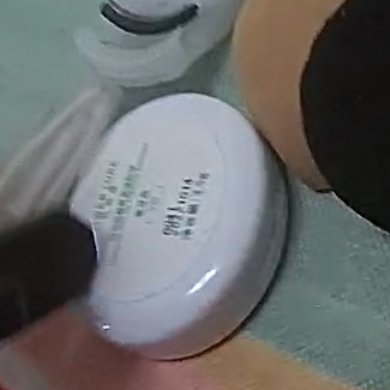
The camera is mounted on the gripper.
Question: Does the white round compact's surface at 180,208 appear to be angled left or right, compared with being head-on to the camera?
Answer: left

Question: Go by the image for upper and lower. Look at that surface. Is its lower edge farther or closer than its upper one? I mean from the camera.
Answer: closer

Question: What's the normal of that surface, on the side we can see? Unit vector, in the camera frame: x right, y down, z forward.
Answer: (-0.48, -0.42, -0.77)

